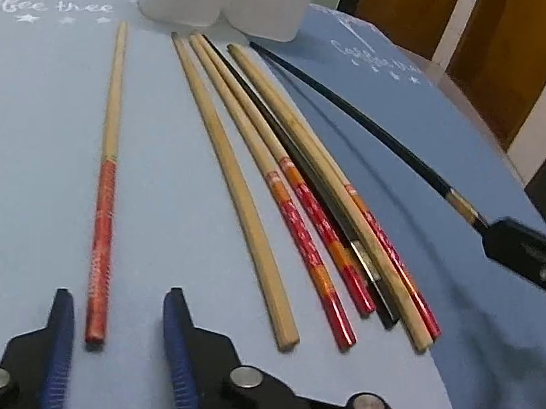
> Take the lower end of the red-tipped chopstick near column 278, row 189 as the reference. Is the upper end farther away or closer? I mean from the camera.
Farther away.
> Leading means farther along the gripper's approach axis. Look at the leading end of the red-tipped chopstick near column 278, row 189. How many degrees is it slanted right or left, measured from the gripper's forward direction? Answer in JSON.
{"direction": "left", "degrees": 8}
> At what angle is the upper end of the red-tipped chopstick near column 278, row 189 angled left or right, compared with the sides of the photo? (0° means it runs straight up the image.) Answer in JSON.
{"direction": "left", "degrees": 27}
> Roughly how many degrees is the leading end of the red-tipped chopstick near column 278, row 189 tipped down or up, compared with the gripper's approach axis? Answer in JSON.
{"direction": "up", "degrees": 31}
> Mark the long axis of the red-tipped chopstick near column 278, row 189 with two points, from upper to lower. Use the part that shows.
column 191, row 37 and column 349, row 349
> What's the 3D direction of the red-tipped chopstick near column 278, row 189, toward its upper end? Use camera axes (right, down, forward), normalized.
x=-0.36, y=-0.73, z=0.58
